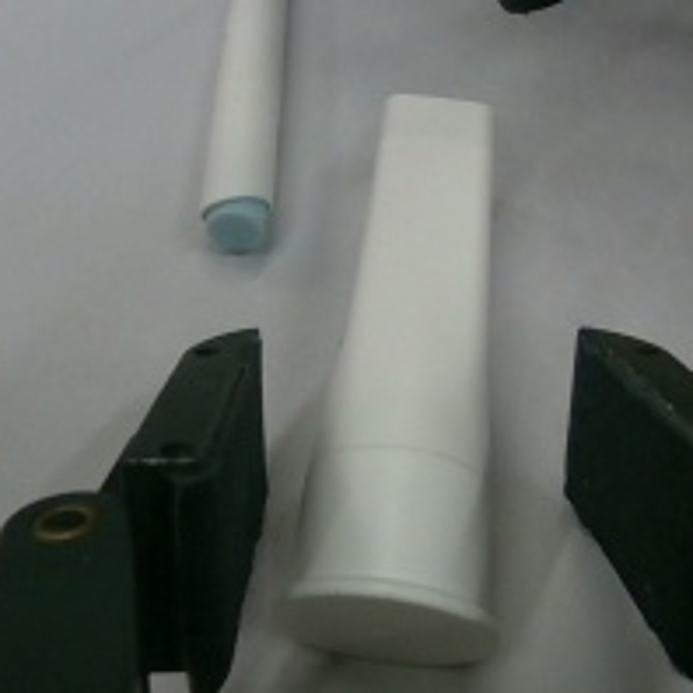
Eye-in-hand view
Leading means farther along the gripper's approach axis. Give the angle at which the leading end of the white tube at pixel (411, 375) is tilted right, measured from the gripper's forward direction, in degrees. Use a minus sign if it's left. 9
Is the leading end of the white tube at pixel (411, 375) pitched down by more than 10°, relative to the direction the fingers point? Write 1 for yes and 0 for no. 0
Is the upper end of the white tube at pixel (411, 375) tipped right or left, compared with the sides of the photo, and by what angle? 6° right
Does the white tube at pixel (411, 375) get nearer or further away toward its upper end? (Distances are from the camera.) further away
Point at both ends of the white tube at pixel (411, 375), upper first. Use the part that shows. (441, 99) and (379, 660)
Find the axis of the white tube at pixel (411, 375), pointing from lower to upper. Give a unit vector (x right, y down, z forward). (0.14, -0.79, 0.60)
